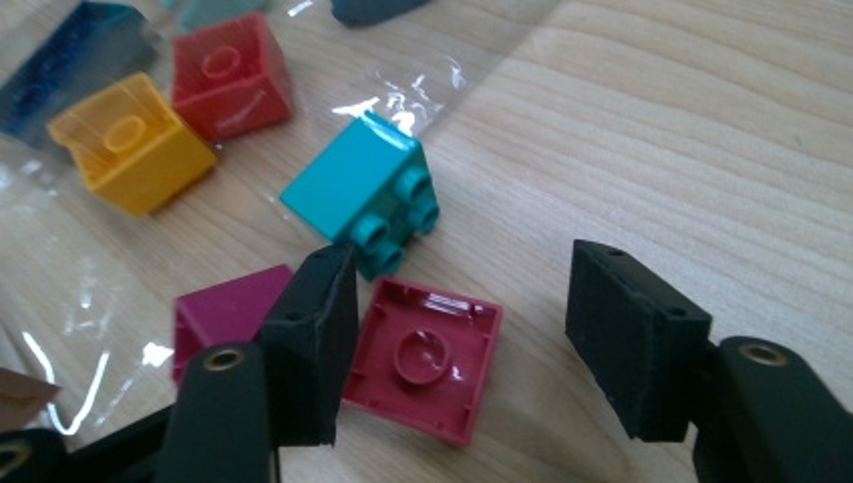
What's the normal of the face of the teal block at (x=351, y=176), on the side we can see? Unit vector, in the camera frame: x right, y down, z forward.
(-0.08, -0.37, -0.93)
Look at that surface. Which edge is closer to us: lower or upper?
Lower.
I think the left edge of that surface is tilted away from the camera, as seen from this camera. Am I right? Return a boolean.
True
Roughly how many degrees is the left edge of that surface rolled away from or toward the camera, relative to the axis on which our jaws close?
5 deg away.
